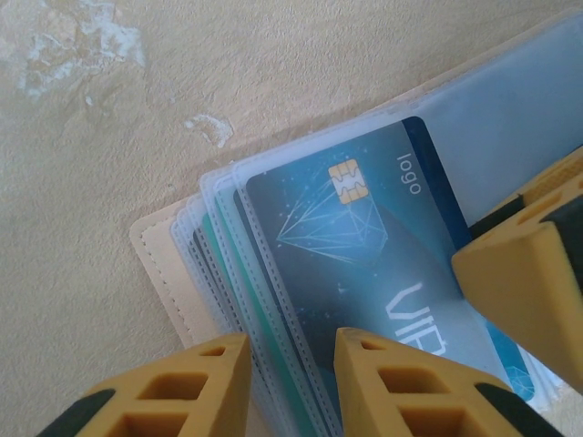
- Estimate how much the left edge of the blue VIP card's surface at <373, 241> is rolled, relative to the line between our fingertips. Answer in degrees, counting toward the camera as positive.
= 3
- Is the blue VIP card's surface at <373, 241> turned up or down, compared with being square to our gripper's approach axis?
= Up
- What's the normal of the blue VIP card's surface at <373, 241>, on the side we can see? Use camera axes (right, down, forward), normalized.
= x=0.06, y=-0.05, z=-1.00
